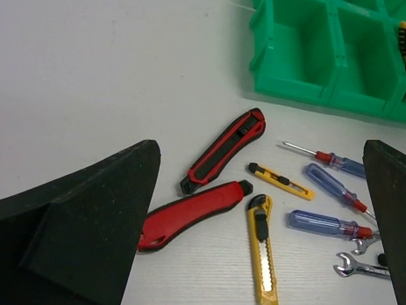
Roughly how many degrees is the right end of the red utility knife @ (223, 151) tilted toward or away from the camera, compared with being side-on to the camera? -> 29 degrees away.
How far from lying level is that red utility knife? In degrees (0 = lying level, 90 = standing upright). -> 0 degrees.
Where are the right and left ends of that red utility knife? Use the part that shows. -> (262, 113) and (182, 191)
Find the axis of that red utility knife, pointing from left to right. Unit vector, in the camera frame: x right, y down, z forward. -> (0.66, -0.61, 0.44)
